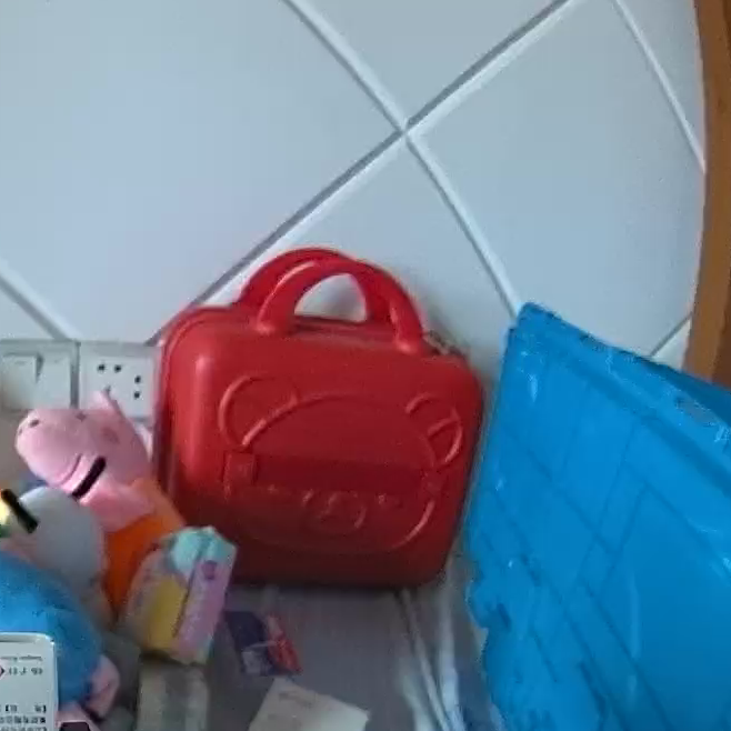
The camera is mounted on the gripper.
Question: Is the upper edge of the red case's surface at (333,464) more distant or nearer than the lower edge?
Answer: nearer

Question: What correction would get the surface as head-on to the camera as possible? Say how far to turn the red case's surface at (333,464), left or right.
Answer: turn it left by 19°

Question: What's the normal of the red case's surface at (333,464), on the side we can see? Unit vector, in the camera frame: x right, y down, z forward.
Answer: [0.36, 0.23, -0.90]

